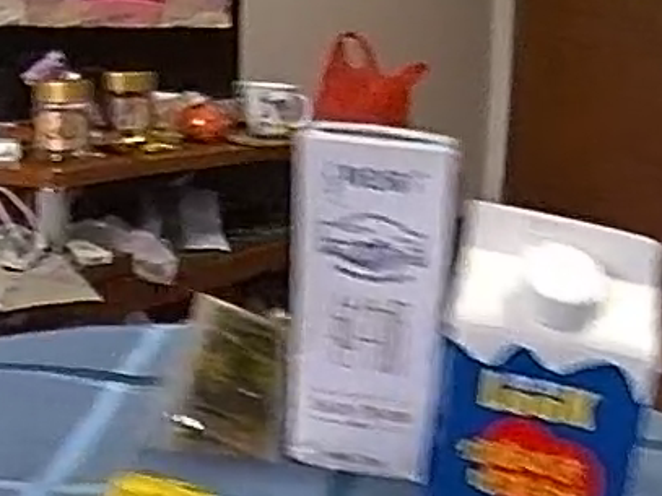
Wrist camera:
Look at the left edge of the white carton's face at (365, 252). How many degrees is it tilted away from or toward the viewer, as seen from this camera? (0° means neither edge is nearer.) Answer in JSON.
{"direction": "away", "degrees": 6}
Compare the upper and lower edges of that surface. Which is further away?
The lower edge.
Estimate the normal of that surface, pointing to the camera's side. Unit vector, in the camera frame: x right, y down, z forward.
(-0.13, 0.22, -0.97)
